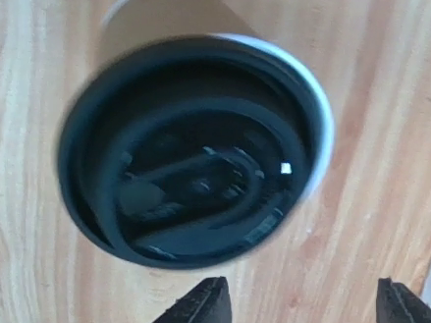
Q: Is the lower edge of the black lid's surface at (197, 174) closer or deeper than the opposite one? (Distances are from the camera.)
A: Deeper
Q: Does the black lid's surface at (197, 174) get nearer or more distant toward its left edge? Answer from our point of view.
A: Nearer
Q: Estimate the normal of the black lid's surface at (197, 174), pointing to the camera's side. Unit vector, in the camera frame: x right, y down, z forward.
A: x=0.20, y=0.56, z=-0.80
